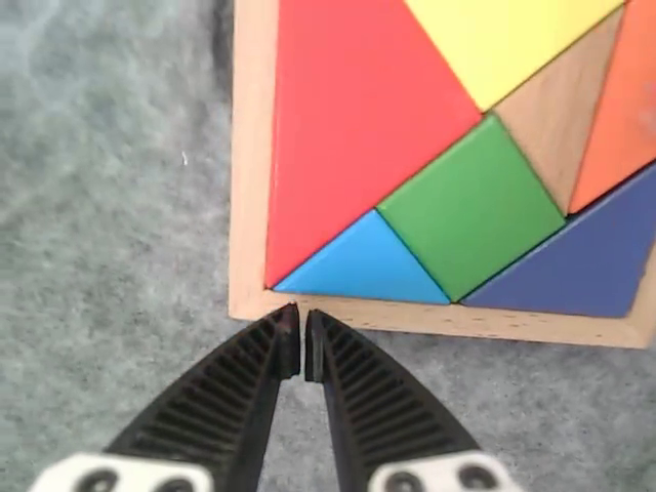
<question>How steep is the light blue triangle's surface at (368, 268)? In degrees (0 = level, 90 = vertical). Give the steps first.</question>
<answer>Normal (right, down, forward): x=0.02, y=0.32, z=-0.95
Up: x=0.02, y=0.28, z=-0.96
Result: 3°</answer>
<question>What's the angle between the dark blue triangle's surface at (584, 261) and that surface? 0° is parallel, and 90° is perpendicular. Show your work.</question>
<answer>Normal (right, down, forward): x=0.06, y=0.31, z=-0.95
Other normal: x=0.02, y=0.32, z=-0.95
Result: 2°</answer>
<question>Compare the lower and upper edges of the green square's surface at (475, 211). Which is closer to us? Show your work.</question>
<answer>Normal (right, down, forward): x=0.04, y=0.30, z=-0.95
Result: the upper edge</answer>
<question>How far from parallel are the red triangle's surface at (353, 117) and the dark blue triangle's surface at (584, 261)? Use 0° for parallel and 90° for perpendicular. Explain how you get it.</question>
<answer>Normal (right, down, forward): x=0.02, y=0.30, z=-0.95
Other normal: x=0.06, y=0.31, z=-0.95
Result: 3°</answer>
